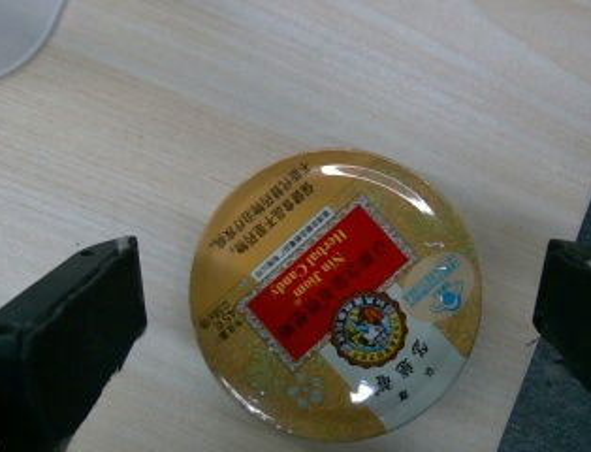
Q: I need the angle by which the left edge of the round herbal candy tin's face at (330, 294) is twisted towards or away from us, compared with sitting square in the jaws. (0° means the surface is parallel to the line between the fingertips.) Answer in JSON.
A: {"direction": "away", "degrees": 1}
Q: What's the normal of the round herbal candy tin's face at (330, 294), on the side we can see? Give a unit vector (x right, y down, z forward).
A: (-0.02, -0.04, -1.00)
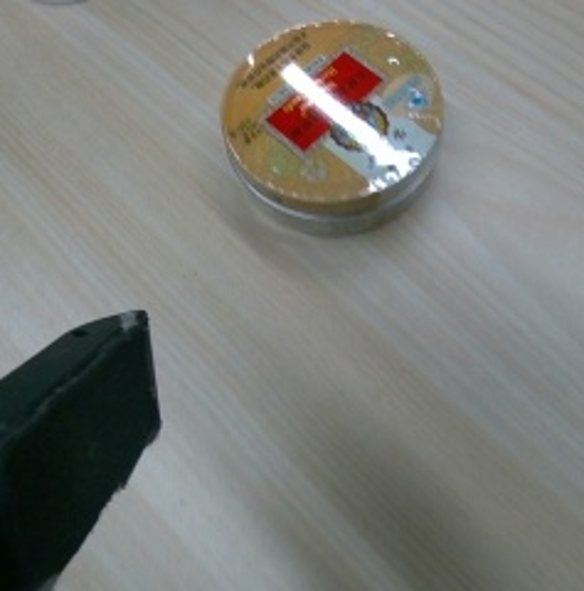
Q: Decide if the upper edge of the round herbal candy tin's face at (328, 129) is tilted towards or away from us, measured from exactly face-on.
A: away
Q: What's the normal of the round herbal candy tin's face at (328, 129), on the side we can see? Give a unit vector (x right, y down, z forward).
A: (-0.15, -0.30, -0.94)
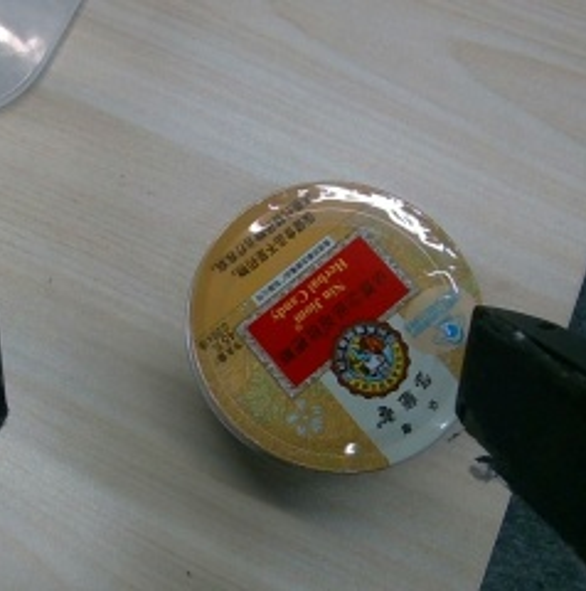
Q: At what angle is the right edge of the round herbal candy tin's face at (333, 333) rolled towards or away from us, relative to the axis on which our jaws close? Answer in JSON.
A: {"direction": "towards", "degrees": 2}
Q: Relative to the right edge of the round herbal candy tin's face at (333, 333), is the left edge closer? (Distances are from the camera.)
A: yes
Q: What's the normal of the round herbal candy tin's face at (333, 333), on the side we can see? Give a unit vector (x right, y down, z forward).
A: (0.17, -0.18, -0.97)
